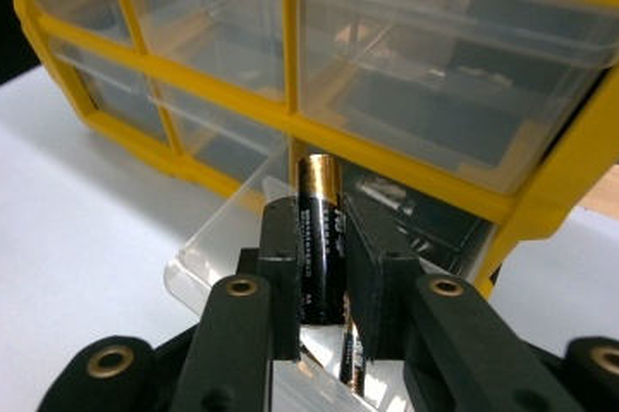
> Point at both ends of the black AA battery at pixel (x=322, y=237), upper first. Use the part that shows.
(x=318, y=155) and (x=326, y=323)
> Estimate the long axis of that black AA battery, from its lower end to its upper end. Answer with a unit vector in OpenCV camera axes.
(-0.03, -0.90, 0.43)
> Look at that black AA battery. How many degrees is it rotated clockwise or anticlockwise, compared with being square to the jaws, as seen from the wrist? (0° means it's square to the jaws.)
0 degrees.
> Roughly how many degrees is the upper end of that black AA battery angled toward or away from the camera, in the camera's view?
Away by 22 degrees.
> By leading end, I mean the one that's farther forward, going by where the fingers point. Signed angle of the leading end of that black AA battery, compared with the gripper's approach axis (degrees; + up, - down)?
46
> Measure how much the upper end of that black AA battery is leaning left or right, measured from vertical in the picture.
Left by 3 degrees.
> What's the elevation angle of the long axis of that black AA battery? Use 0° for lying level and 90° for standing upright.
12 degrees.
